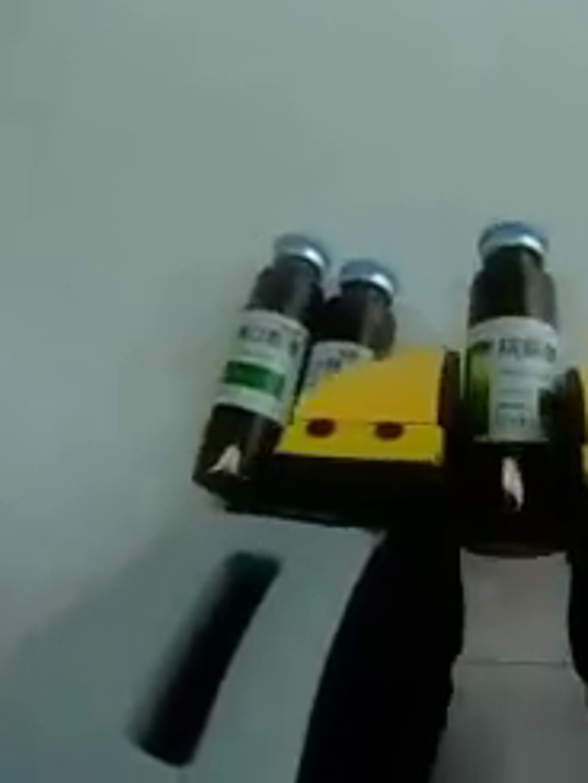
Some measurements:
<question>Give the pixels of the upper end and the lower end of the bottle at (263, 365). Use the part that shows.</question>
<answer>(309, 237) and (221, 492)</answer>
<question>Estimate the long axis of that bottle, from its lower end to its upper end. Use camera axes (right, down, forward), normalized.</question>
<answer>[0.29, -0.88, 0.38]</answer>
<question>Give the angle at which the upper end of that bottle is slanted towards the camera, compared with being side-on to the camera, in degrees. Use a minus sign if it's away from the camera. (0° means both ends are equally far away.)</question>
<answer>-25</answer>
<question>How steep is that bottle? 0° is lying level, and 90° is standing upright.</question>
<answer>1°.</answer>
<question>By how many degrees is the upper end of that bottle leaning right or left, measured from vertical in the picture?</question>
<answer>Right by 19°.</answer>
